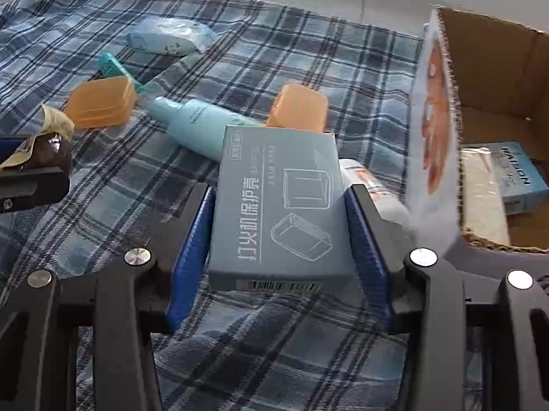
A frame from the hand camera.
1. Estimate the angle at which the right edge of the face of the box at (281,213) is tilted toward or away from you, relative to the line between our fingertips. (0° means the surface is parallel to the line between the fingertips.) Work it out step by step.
Normal (right, down, forward): [0.10, -0.48, -0.87]
Line between the fingertips: [1.00, 0.00, 0.00]
Result: away from me by 6°
